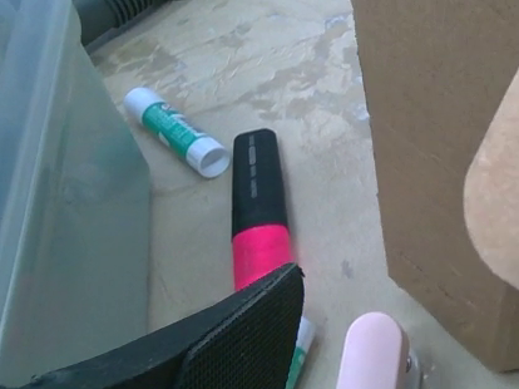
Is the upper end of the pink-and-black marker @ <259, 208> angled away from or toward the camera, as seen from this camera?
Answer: Away from the camera.
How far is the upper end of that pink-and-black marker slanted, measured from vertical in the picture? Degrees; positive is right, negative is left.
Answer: -3
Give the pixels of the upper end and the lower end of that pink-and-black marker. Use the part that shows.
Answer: <255, 129> and <263, 287>
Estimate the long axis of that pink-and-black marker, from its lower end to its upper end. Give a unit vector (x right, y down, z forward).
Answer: x=-0.04, y=-0.74, z=0.67
